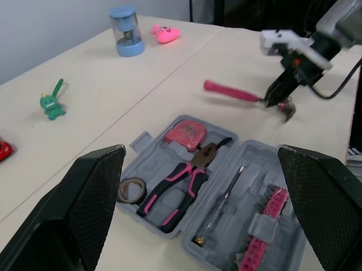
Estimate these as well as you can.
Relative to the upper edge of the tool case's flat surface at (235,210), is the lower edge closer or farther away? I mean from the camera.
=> Closer.
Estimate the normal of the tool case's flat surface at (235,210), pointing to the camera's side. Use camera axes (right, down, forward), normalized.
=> [-0.04, -0.65, -0.76]
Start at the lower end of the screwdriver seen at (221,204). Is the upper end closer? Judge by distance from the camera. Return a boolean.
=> False
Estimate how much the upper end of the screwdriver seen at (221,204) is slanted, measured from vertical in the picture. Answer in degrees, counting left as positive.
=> -28
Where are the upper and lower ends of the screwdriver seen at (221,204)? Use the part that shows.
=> (242,165) and (199,246)
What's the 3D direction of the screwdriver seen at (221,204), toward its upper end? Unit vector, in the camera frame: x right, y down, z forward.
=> [0.54, -0.66, 0.53]
